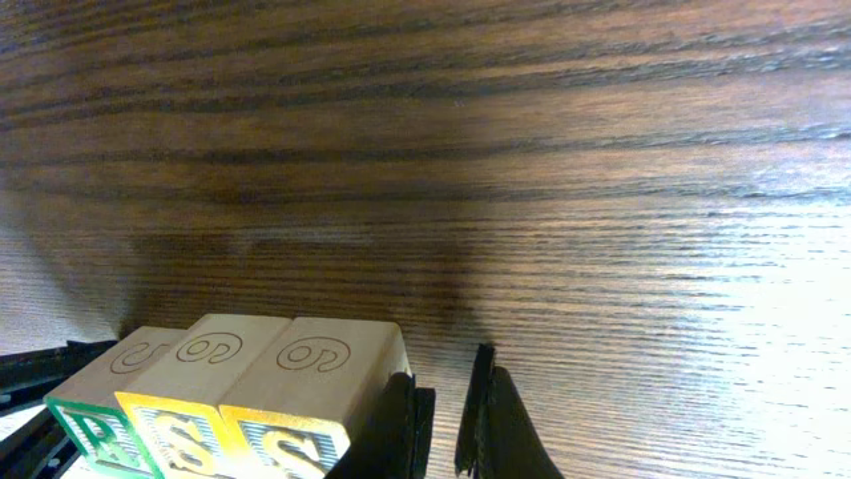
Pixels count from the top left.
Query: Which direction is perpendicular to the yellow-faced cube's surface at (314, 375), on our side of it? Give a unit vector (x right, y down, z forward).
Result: [-0.15, -0.87, -0.47]
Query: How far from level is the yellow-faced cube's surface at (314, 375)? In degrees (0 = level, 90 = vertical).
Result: 86°.
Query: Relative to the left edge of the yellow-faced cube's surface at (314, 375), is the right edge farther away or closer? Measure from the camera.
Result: Closer.
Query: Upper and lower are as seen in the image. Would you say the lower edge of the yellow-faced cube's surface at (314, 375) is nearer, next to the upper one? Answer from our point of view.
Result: Yep.
